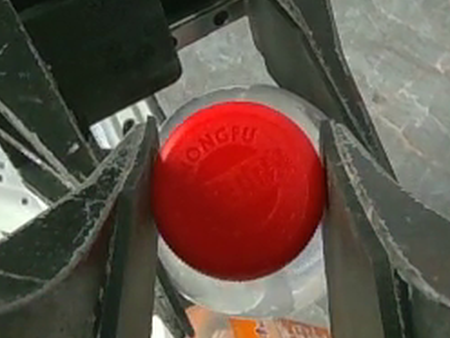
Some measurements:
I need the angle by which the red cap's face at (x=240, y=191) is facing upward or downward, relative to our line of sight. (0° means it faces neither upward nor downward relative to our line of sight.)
1° upward
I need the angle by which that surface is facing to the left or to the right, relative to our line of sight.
2° to the left
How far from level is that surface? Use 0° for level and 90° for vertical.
36°
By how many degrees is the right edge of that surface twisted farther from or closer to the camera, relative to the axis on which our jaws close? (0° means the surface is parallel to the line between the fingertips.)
1° closer to the camera
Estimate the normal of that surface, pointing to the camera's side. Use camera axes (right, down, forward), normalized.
x=-0.06, y=-0.05, z=-1.00
